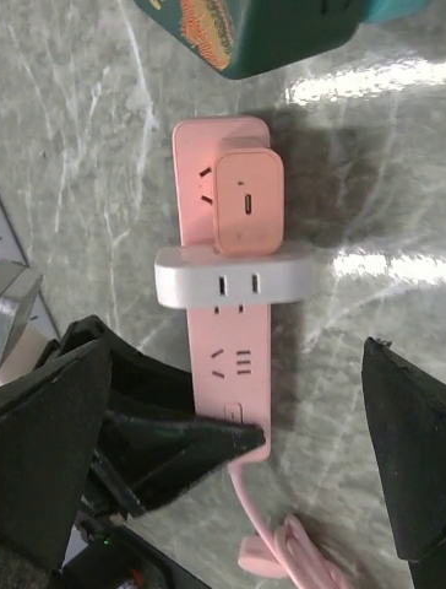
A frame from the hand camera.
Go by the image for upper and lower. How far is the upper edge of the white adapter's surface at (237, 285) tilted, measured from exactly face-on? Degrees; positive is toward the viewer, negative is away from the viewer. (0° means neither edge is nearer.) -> 18
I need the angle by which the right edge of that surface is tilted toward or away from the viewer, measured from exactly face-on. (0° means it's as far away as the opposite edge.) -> 4° away from the viewer
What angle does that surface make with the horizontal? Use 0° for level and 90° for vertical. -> 45°
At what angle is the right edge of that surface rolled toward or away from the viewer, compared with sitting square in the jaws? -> 6° away from the viewer
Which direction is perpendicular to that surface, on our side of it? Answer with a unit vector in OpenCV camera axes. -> x=0.04, y=0.33, z=-0.94
